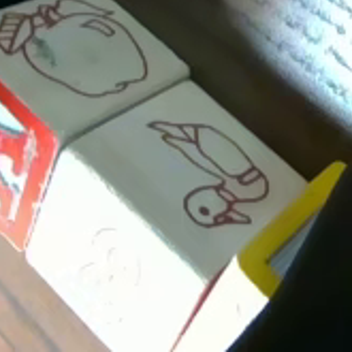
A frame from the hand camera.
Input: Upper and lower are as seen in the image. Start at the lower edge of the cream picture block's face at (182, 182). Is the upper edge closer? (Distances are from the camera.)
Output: no
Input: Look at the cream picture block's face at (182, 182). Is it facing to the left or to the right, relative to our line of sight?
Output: right
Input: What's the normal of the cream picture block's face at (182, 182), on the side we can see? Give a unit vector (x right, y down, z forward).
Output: [0.27, -0.62, -0.73]
